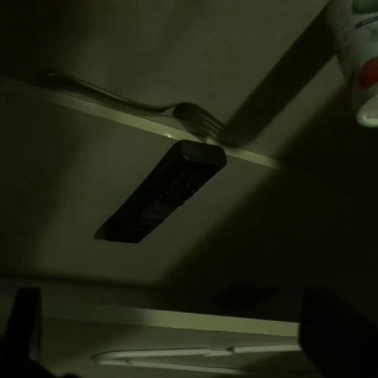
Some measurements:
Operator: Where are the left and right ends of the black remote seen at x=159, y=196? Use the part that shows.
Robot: x=105, y=247 and x=216, y=142
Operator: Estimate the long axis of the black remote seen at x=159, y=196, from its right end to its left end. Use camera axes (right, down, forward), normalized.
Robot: x=-0.54, y=0.49, z=0.68
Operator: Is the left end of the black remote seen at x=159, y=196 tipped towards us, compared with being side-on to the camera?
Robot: no
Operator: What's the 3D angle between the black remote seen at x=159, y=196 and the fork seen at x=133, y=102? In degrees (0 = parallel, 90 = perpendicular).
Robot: 88°
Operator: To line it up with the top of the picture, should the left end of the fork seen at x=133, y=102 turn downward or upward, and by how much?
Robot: turn it down by 15°
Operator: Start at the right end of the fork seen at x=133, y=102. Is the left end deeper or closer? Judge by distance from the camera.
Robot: closer
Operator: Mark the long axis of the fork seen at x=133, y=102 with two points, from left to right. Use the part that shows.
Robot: x=42, y=77 and x=224, y=127
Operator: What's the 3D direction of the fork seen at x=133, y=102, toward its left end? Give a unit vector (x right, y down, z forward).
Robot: x=-0.80, y=-0.18, z=-0.57
